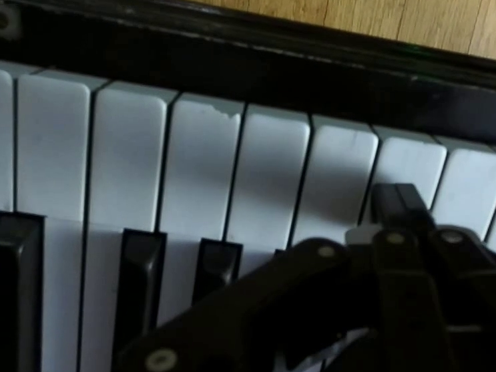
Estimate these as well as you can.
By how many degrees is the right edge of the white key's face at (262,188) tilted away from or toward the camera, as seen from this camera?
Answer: Toward the camera by 1°
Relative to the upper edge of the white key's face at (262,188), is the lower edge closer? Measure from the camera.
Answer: No
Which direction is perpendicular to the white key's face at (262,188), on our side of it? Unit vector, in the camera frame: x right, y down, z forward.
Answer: x=-0.04, y=0.36, z=-0.93
